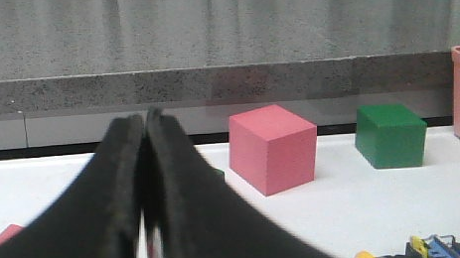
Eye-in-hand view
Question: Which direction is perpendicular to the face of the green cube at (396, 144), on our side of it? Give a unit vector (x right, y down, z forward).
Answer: x=0.17, y=0.44, z=-0.88

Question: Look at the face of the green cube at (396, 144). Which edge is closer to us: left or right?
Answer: Left.

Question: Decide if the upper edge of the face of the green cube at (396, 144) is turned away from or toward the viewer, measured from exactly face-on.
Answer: Toward.

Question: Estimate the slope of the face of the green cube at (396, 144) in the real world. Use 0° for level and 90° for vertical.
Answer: 89 deg.

